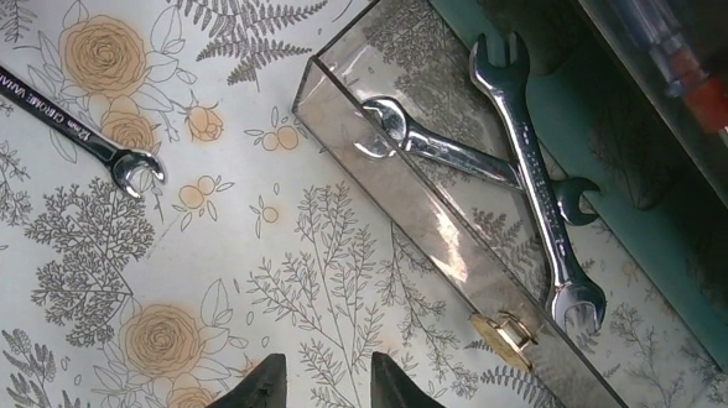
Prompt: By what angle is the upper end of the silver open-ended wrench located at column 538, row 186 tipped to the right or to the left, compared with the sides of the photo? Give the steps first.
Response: Ends: upper column 488, row 32; lower column 584, row 333
Result: To the left by 18°.

